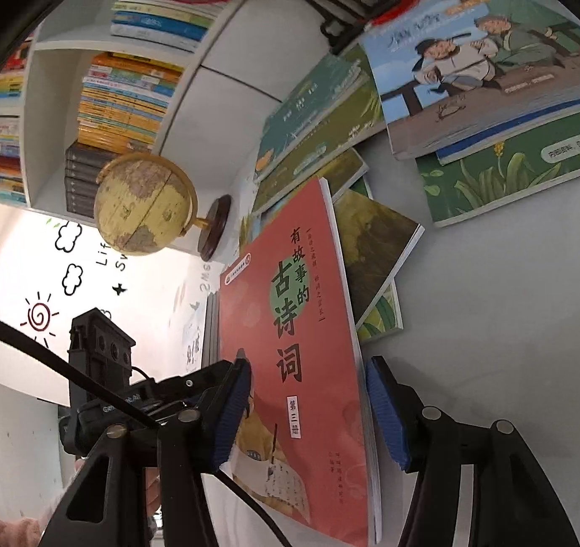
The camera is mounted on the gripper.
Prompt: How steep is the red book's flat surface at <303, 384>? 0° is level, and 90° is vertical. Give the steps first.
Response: Normal (right, down, forward): (-0.79, -0.22, -0.57)
Up: (-0.82, -0.24, -0.51)
Result: 4°

